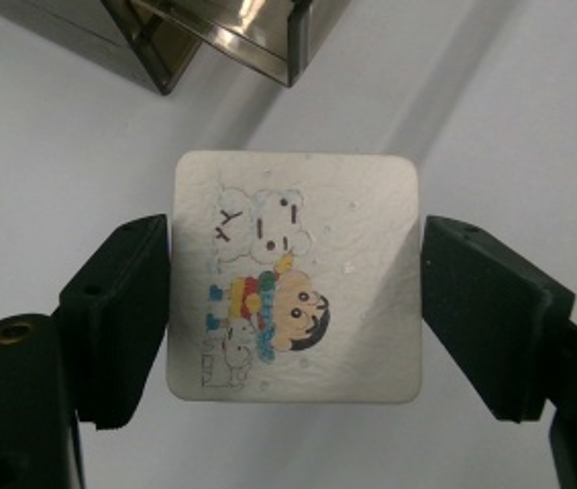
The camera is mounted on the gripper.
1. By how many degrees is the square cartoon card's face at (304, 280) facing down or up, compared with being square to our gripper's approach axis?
Up by 24 degrees.
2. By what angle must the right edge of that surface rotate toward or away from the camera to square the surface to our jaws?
0 degrees.
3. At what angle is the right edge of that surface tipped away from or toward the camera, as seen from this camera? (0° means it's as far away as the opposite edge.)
Away from the camera by 5 degrees.
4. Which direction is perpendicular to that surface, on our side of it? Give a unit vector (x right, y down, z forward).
x=0.05, y=-0.10, z=-0.99
